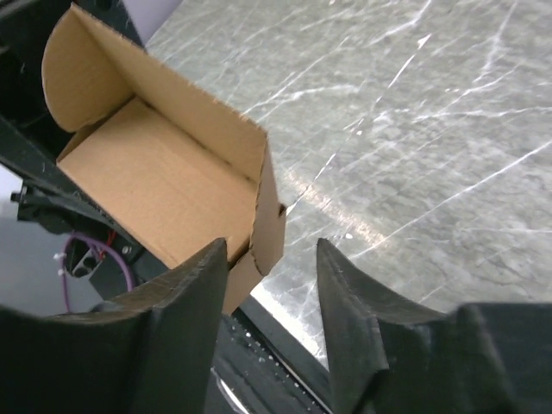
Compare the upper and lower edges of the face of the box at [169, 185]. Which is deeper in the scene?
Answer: the upper edge
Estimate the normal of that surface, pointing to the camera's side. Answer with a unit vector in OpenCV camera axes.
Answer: [-0.04, -0.35, -0.93]
